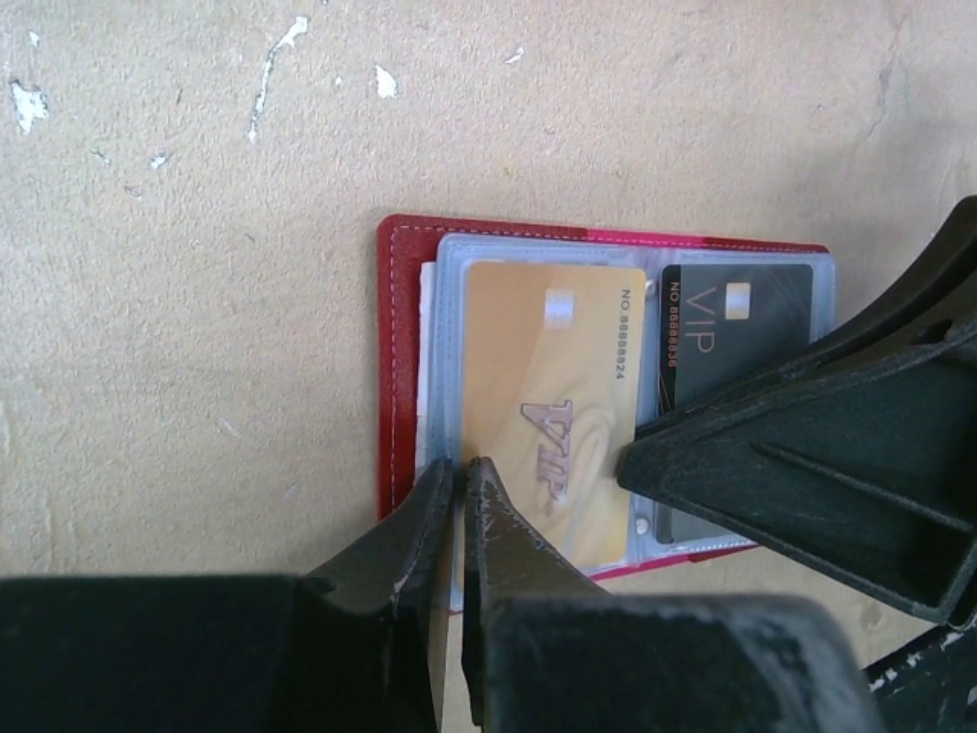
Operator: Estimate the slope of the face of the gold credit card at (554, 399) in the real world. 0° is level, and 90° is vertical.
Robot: 4 degrees
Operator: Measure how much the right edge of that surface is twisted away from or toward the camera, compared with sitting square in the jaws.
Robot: away by 25 degrees
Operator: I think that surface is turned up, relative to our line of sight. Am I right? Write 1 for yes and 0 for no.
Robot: 0
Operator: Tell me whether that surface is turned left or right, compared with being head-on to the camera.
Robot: right
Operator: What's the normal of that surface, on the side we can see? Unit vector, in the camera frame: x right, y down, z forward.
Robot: (0.42, 0.16, -0.89)
